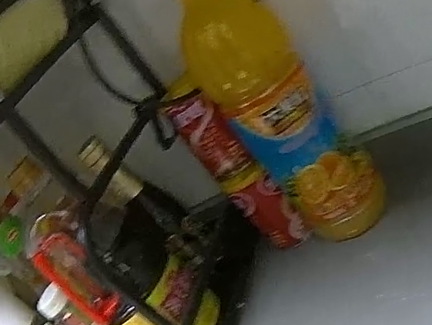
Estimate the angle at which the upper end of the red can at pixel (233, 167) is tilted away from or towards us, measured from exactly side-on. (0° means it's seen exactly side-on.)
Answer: Towards us by 15°
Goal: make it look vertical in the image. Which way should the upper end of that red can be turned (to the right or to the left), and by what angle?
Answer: Turn it to the right by 38°
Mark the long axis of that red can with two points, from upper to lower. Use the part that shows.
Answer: (172, 86) and (296, 246)
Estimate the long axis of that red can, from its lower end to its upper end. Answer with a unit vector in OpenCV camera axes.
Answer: x=-0.62, y=-0.75, z=-0.22
